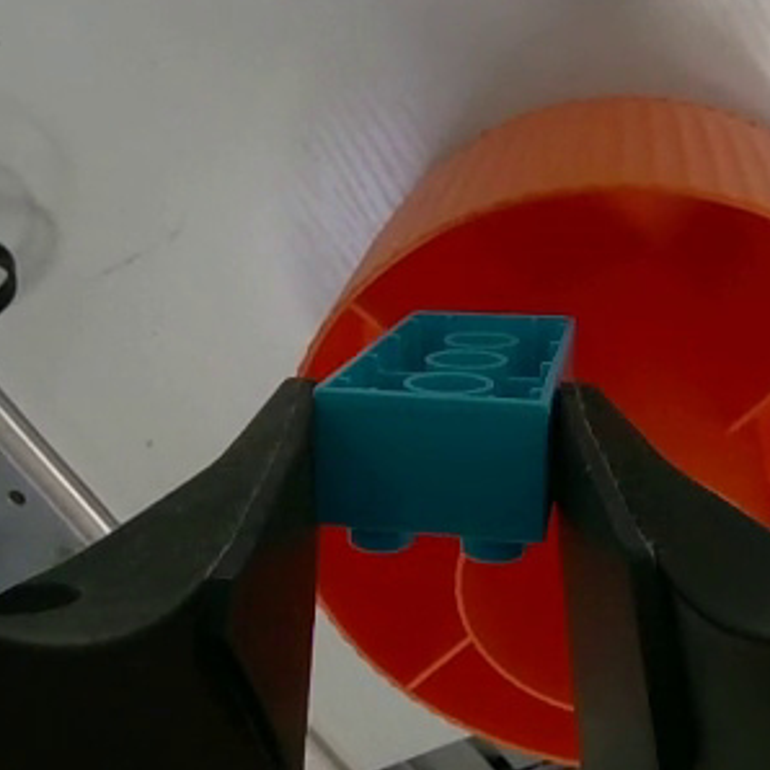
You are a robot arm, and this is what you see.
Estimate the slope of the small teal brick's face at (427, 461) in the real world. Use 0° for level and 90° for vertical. 16°
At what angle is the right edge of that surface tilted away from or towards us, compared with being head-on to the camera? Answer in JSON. {"direction": "towards", "degrees": 9}
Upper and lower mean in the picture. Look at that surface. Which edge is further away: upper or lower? Lower
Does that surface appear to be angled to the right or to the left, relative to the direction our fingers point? Left
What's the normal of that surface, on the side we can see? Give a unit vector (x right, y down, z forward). x=-0.20, y=0.24, z=-0.95
